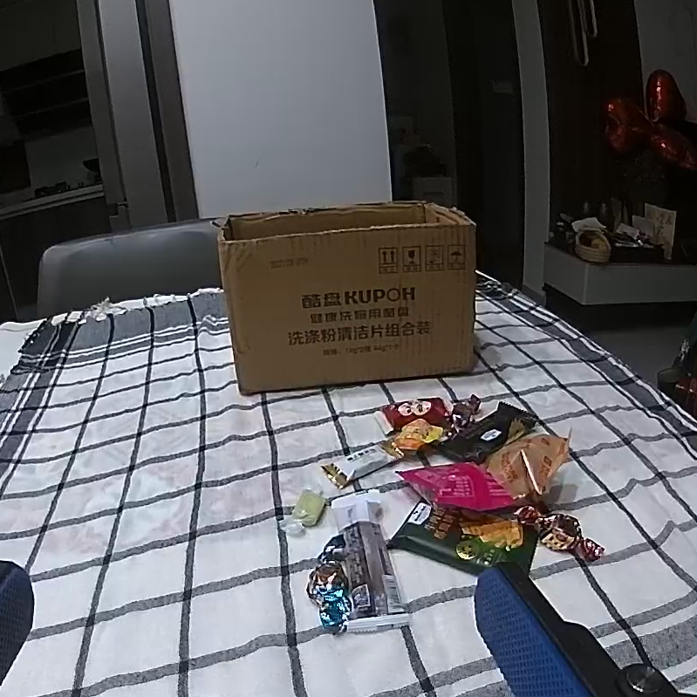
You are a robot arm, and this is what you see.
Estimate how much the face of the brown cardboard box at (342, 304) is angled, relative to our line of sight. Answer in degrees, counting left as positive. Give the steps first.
Normal (right, down, forward): (0.14, 0.40, -0.90)
Result: -8
